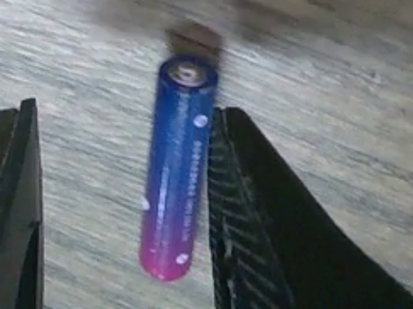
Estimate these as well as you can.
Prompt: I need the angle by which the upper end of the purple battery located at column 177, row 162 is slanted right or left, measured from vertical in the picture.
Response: 8 deg right.

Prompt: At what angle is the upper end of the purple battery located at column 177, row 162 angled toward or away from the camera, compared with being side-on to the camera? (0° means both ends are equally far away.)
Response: 39 deg toward.

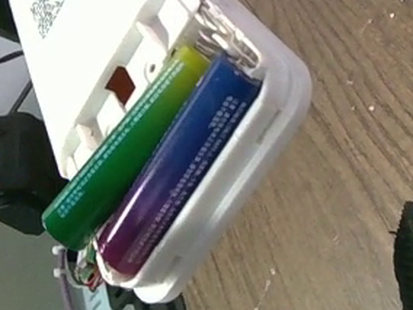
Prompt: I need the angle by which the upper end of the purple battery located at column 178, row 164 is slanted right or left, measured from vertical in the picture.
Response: 34 deg right.

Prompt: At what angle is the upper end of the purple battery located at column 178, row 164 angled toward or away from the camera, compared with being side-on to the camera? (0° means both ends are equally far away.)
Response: 24 deg toward.

